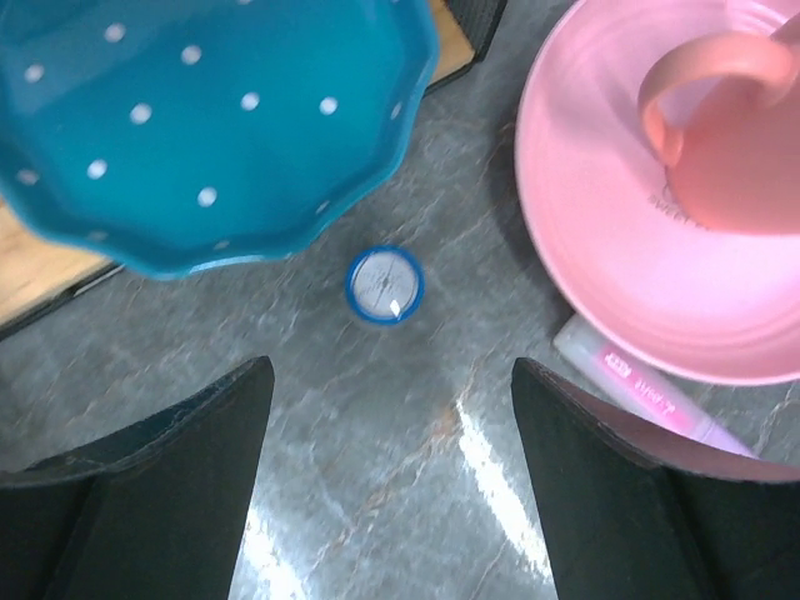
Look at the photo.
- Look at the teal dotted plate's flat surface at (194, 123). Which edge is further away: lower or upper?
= upper
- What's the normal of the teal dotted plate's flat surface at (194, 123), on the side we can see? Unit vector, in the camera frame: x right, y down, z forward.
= x=0.06, y=-0.08, z=-1.00
